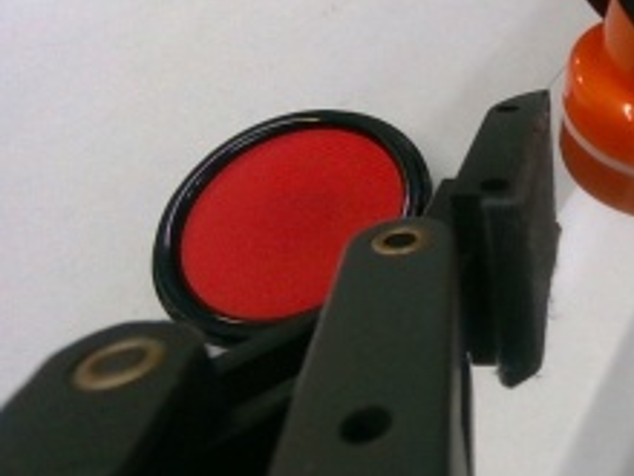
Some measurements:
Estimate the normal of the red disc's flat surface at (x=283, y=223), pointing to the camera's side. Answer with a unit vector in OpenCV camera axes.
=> [-0.39, -0.50, -0.77]
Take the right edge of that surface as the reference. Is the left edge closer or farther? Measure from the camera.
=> farther
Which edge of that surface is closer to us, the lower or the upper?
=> the lower edge
